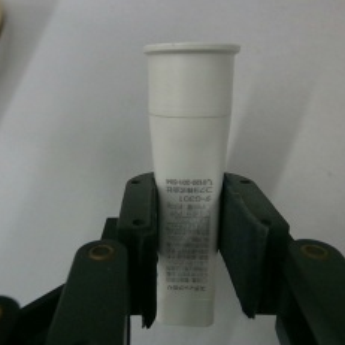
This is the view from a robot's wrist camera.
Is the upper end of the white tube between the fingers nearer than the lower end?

Yes

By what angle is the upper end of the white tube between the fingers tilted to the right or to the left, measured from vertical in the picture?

0°

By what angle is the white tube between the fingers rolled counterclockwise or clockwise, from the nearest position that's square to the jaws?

1° counterclockwise

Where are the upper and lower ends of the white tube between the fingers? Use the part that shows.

(188, 43) and (188, 325)

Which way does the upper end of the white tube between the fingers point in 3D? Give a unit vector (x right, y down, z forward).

(-0.01, -0.96, -0.28)

